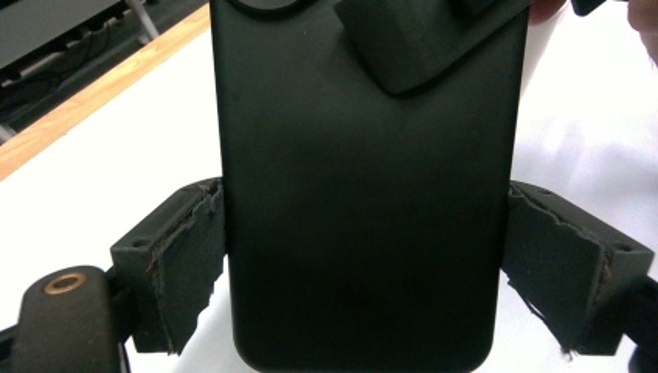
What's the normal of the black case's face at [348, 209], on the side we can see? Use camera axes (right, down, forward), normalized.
x=-0.04, y=0.13, z=-0.99

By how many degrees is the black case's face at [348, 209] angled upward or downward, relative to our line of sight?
11° down

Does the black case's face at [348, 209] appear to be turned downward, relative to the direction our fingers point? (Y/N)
N

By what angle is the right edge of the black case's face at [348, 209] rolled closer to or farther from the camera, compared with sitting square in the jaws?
2° closer

